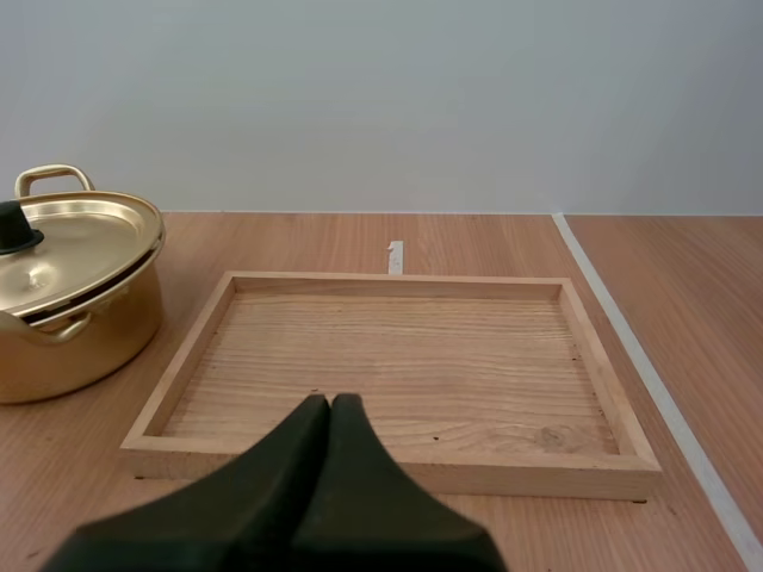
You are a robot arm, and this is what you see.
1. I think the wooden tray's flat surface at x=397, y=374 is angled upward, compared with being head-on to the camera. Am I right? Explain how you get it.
Normal (right, down, forward): [-0.02, -0.81, -0.59]
Result: yes
